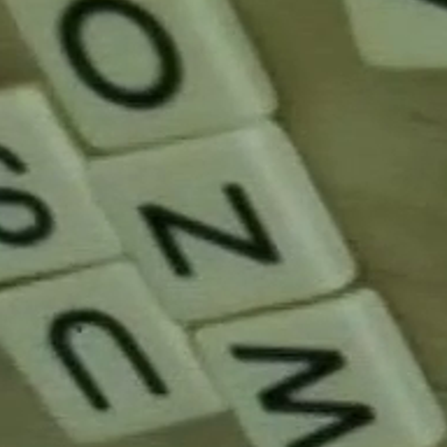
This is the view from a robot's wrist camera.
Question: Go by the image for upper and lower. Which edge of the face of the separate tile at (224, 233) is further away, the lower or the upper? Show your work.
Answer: Normal (right, down, forward): [-0.53, 0.42, -0.74]
Result: The lower edge

